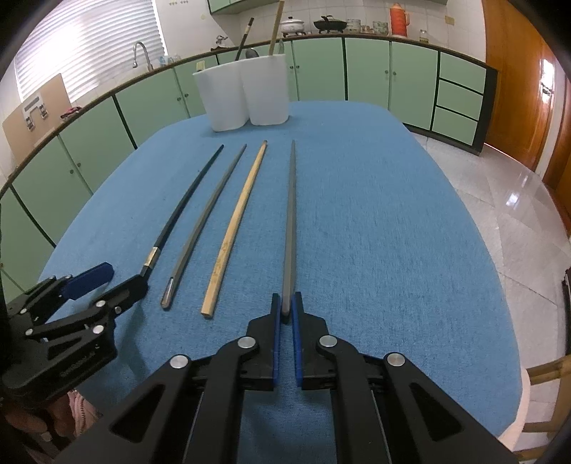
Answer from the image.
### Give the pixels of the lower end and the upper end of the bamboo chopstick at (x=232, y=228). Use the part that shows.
(x=205, y=318) and (x=266, y=141)

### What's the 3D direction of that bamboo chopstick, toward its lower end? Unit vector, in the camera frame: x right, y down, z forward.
x=-0.10, y=0.74, z=-0.67

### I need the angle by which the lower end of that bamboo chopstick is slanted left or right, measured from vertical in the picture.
19 degrees left.

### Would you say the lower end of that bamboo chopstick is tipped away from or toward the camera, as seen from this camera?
Toward.

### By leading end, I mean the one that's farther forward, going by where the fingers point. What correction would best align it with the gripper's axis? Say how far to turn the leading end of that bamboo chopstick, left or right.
Turn it 7 degrees left.

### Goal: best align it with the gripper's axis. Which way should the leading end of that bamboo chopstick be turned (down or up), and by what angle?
Turn it 36 degrees down.

